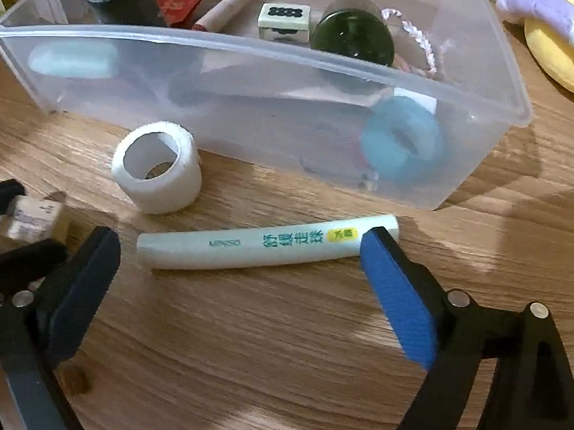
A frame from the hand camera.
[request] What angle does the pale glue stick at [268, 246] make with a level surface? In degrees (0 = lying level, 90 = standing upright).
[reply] 0 deg
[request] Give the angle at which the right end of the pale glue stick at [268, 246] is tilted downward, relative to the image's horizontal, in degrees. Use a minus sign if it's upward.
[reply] -6
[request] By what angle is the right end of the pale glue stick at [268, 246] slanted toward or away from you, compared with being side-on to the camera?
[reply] 0 deg
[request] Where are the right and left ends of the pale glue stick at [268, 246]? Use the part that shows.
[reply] [398, 226] and [137, 254]
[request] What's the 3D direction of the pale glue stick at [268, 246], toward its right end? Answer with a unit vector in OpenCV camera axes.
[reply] [0.99, -0.11, 0.07]
